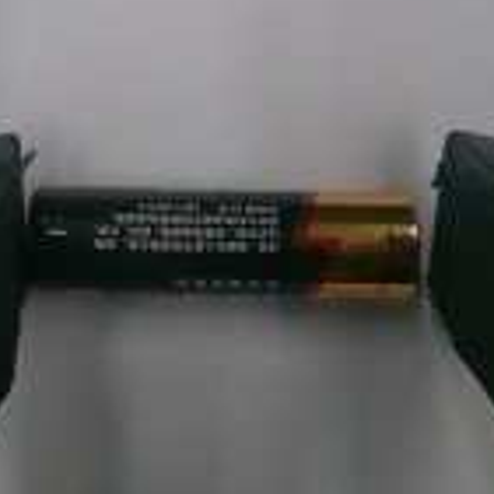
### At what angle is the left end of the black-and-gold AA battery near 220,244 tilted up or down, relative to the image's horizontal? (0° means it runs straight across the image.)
3 degrees up

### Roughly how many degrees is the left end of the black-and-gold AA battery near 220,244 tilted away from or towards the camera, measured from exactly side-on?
5 degrees towards

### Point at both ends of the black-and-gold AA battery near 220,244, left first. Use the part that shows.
28,235 and 418,253

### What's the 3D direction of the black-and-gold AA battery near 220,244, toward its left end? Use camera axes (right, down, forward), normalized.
[-0.99, -0.04, -0.11]

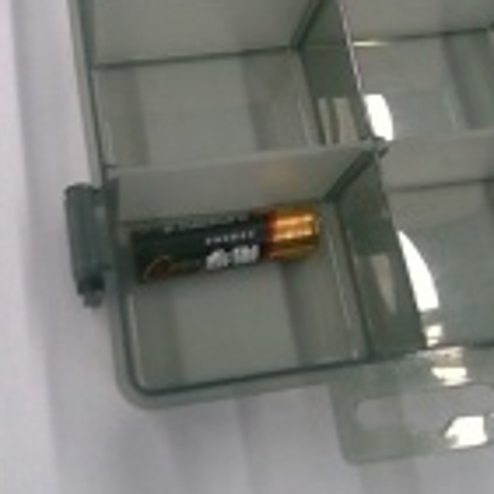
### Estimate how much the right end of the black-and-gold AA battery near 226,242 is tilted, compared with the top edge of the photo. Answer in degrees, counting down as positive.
-8

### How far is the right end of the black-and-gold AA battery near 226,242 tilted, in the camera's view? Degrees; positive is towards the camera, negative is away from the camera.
-7

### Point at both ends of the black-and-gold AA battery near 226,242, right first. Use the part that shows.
320,228 and 134,256

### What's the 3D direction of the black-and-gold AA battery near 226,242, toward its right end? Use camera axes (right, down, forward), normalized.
[0.98, -0.15, 0.14]

